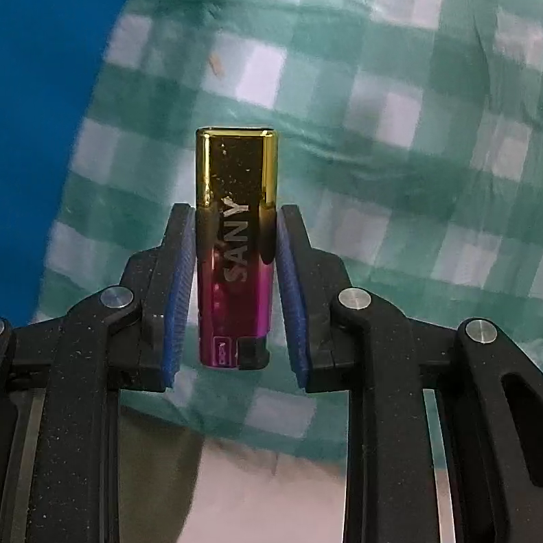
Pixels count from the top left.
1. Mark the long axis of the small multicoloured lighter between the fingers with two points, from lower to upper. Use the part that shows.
(232,368) and (240,127)
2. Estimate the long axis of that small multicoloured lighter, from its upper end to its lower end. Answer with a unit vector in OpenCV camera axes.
[-0.04, 0.93, 0.36]
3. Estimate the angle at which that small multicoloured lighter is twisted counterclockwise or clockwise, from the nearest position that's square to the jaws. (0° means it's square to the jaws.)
Clockwise by 2°.
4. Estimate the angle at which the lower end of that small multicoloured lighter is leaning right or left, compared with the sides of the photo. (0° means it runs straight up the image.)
Left by 2°.
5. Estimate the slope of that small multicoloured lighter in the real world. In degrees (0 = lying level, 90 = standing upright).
0°.
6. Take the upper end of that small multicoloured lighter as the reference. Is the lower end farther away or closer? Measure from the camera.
Farther away.
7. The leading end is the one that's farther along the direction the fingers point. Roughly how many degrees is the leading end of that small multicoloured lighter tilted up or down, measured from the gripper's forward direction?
Up by 75°.
